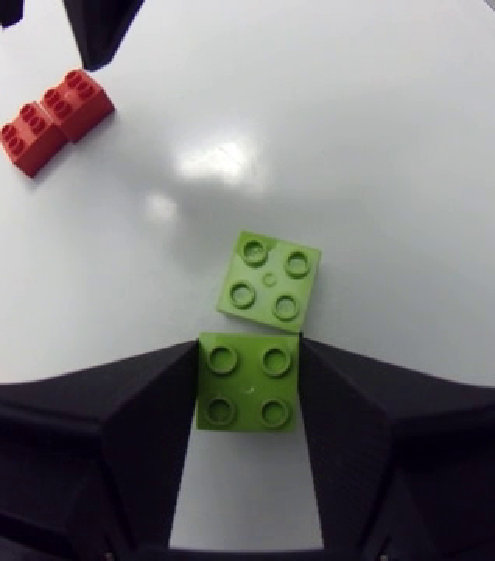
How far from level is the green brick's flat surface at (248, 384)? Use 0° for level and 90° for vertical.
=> 6 degrees
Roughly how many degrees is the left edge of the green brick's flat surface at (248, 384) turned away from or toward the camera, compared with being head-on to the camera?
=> 0 degrees
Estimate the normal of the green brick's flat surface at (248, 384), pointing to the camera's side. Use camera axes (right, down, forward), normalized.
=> (-0.01, -0.13, -0.99)
